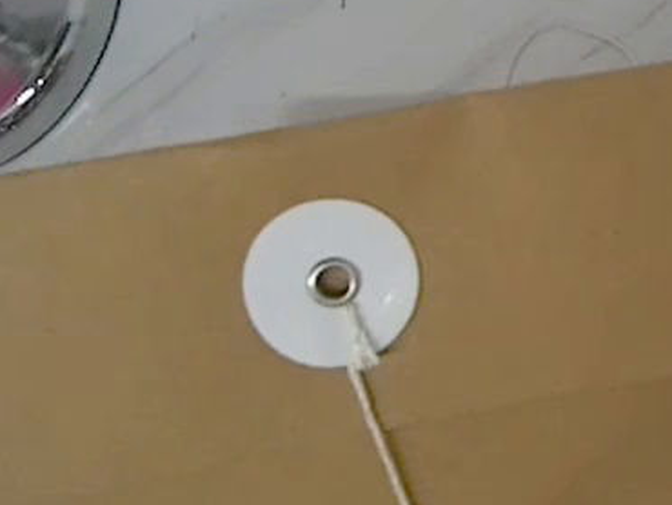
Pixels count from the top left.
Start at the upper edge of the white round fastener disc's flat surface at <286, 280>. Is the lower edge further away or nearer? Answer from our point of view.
further away
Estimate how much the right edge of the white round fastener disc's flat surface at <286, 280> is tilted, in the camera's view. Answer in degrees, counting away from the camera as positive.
-17
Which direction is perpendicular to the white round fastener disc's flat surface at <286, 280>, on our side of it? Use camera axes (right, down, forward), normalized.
x=-0.23, y=0.44, z=-0.87
